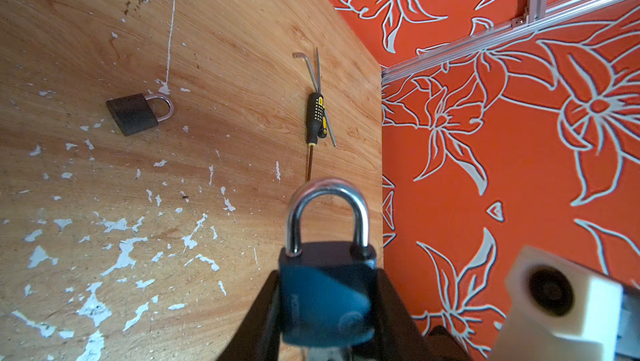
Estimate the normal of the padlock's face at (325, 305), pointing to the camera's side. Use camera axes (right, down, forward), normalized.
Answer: (0.02, 0.16, -0.99)
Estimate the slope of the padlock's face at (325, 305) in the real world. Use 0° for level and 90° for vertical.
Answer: 50°
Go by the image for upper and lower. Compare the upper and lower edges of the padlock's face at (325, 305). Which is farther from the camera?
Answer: lower
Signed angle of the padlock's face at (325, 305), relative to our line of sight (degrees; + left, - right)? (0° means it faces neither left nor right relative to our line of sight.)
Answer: -3
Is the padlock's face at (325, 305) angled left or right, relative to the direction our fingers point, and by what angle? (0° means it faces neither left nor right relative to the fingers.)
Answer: right by 2°
